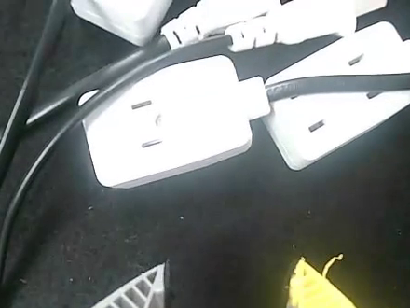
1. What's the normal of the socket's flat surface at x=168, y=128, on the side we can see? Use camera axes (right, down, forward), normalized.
(-0.09, -0.15, -0.98)
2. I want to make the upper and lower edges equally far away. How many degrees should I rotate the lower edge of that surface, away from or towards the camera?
turn it away from the camera by 12°
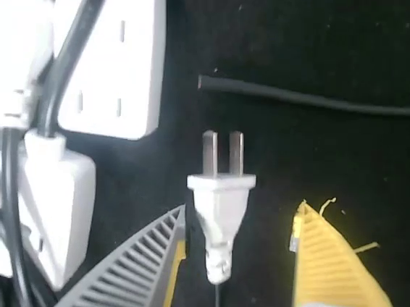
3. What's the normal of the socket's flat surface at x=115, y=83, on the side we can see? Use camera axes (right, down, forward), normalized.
(-0.02, 0.23, -0.97)
